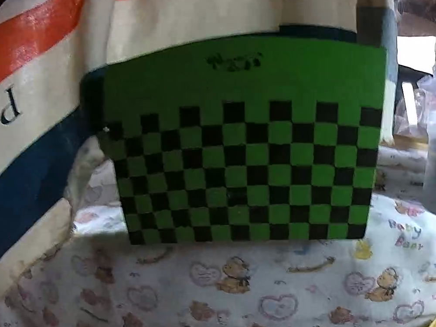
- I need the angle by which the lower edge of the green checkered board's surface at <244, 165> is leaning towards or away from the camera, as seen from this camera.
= 13 degrees away from the camera
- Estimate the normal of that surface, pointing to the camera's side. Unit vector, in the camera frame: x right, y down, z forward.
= x=-0.19, y=0.23, z=-0.95
